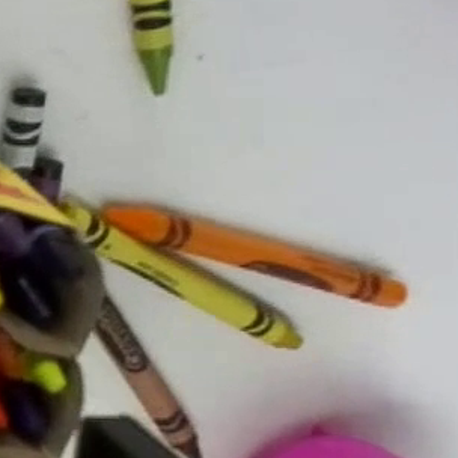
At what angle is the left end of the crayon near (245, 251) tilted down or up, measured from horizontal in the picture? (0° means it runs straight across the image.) up by 15 degrees
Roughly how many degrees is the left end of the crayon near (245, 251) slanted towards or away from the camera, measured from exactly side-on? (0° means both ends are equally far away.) towards the camera by 36 degrees
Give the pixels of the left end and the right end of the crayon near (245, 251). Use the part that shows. (102, 211) and (406, 295)
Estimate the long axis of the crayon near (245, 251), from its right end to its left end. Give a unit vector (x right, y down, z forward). x=-0.78, y=-0.27, z=-0.57
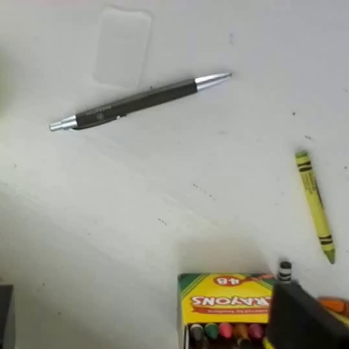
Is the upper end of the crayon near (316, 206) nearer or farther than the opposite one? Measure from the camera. nearer
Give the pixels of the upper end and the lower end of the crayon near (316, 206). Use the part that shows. (300, 150) and (332, 263)
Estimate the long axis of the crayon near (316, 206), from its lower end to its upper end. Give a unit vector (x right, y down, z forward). x=-0.34, y=-0.92, z=-0.22
